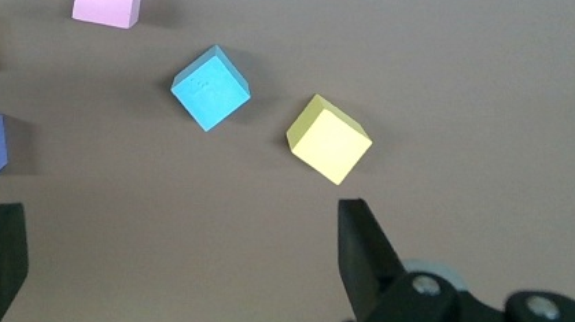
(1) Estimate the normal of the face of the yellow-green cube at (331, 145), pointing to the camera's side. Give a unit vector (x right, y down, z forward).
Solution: x=0.11, y=0.37, z=-0.92
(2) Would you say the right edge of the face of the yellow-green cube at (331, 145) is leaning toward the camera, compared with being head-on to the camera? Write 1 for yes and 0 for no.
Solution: 0
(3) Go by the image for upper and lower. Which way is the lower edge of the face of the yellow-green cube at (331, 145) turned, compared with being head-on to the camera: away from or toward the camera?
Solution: Away
